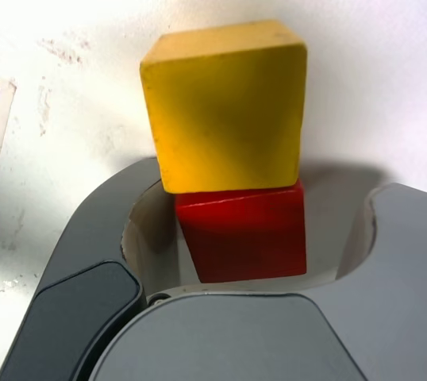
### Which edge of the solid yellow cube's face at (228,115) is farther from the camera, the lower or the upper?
lower

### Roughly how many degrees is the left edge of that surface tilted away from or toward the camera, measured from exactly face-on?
toward by 5°

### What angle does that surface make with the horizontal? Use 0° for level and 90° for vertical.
2°

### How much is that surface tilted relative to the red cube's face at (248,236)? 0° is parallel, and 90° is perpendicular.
1°

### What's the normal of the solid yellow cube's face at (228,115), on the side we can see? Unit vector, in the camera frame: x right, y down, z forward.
(0.03, 0.56, -0.83)

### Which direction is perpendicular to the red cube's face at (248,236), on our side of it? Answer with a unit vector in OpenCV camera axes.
(0.02, 0.57, -0.82)

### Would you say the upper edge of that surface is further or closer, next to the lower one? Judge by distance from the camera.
closer

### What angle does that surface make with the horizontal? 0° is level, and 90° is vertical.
1°

